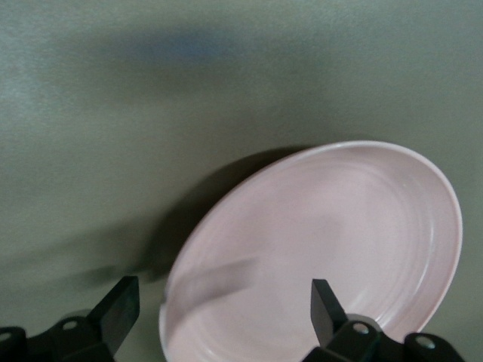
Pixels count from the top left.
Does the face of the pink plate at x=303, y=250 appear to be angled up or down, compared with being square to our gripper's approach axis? down
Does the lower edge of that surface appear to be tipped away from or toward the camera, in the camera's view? away
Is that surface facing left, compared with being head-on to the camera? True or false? false
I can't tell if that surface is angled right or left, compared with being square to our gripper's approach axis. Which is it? right
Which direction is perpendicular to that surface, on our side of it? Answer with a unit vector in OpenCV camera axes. (0.25, 0.34, -0.91)
